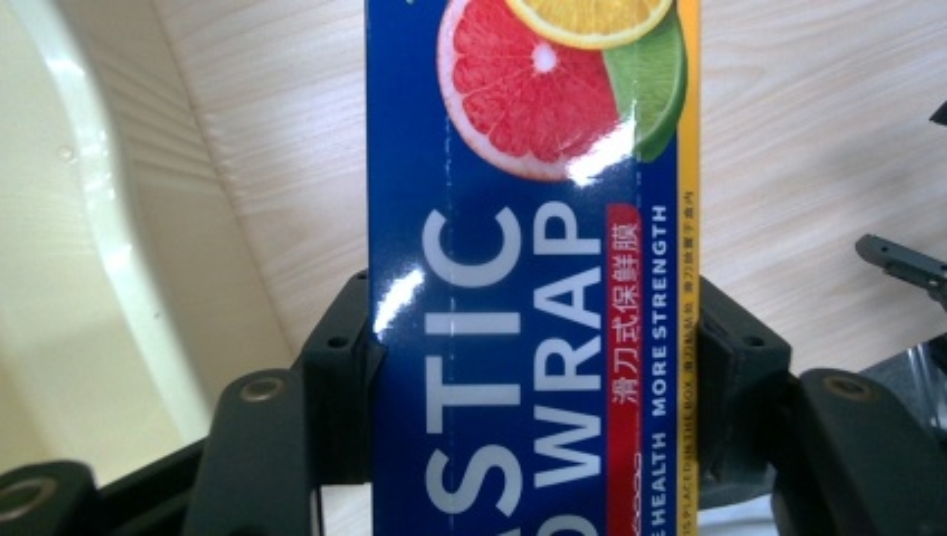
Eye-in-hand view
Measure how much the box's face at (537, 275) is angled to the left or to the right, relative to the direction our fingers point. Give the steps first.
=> Normal (right, down, forward): x=0.03, y=0.03, z=-1.00
Fingers: x=0.00, y=-0.30, z=0.95
Result: to the right by 2 degrees
